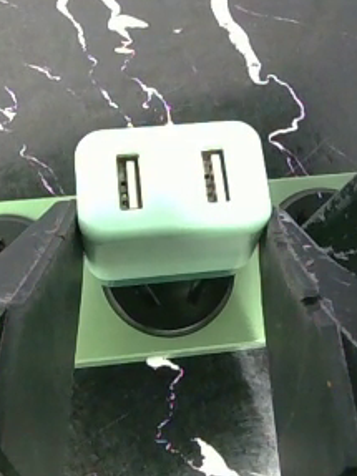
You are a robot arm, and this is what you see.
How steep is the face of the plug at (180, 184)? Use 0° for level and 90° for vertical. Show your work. Normal (right, down, forward): x=0.06, y=-0.25, z=-0.97
Up: x=0.07, y=-0.19, z=-0.98
Result: 4 deg
